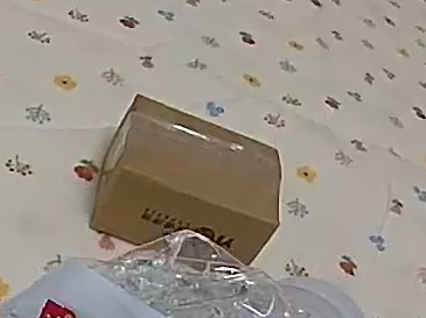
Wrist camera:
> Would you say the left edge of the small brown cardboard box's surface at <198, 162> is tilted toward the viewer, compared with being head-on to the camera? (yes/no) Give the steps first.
Normal (right, down, forward): [0.41, -0.67, -0.62]
Result: yes
